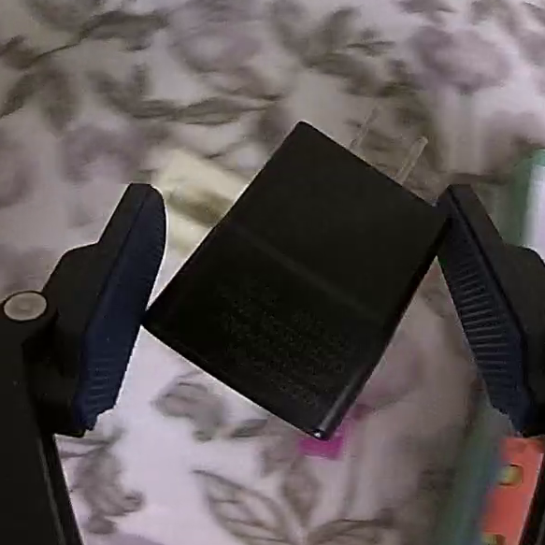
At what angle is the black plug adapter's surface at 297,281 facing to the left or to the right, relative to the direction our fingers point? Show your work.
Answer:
Normal (right, down, forward): (0.03, -0.09, -1.00)
Fingers: (0.02, -0.61, 0.79)
Result: to the right by 4°
